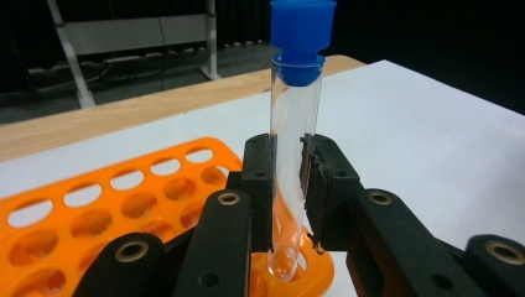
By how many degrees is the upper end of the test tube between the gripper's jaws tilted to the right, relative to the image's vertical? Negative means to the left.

4

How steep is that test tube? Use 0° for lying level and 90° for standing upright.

81°

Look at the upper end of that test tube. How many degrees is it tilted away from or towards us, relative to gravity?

Away by 6°

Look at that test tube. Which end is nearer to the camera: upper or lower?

Upper

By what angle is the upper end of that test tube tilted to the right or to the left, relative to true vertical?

Left by 7°

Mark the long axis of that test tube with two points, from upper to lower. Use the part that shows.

[300, 55] and [283, 280]

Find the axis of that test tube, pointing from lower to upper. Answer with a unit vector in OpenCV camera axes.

x=0.00, y=-0.85, z=-0.52

